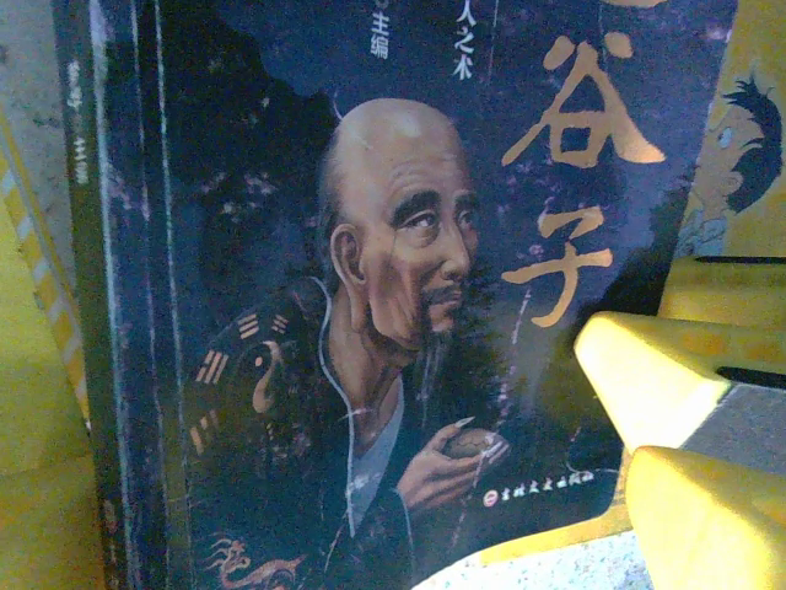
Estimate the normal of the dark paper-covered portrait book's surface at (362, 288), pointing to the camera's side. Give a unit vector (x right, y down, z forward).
x=0.48, y=0.19, z=-0.86

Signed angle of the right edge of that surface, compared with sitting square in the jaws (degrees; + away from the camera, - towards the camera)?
30

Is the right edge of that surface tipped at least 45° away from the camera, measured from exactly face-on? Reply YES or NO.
NO

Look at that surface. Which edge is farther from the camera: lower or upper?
Lower

